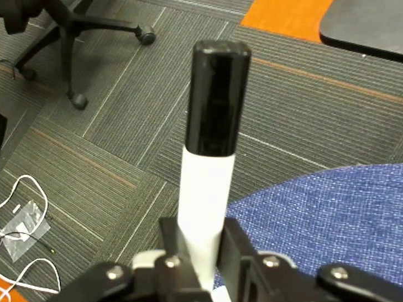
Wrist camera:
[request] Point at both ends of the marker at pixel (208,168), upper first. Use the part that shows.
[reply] (222,41) and (195,288)
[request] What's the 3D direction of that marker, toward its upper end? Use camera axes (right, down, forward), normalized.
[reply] x=0.08, y=-0.91, z=-0.41
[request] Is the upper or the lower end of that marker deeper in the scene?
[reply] lower
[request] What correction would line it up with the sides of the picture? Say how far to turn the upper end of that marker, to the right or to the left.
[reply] turn it 6° left
